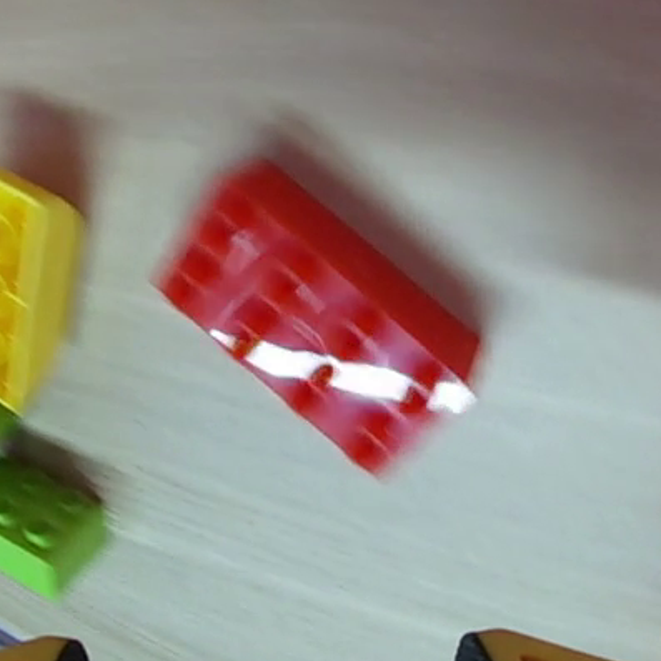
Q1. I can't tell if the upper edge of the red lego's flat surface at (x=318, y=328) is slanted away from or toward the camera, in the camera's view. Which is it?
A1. toward

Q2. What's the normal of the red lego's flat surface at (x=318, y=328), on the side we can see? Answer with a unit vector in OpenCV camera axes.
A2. (-0.33, 0.31, -0.89)

